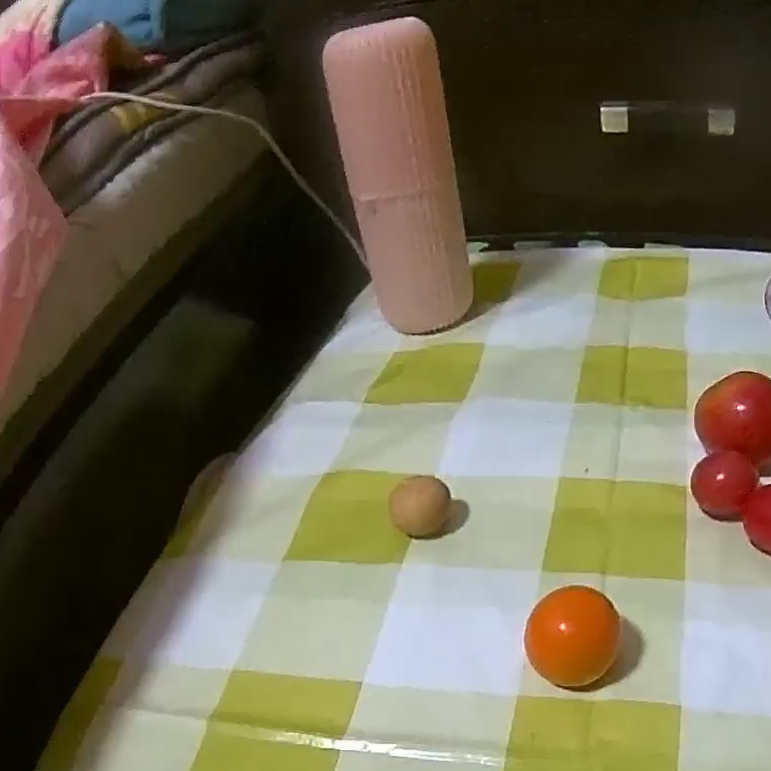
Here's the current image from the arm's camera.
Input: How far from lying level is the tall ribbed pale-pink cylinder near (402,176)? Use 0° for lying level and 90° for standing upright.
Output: 88°.
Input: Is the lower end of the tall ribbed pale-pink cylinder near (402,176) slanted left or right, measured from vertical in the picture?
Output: Right.
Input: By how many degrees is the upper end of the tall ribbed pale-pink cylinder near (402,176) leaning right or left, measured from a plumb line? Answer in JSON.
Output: {"direction": "left", "degrees": 2}
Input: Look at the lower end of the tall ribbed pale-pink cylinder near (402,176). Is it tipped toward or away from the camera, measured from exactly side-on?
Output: Away.
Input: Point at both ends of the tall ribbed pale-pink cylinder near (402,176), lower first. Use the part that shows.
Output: (434,332) and (373,22)
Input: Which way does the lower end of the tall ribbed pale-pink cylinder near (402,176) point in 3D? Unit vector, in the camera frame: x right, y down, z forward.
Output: (0.24, 0.83, 0.50)
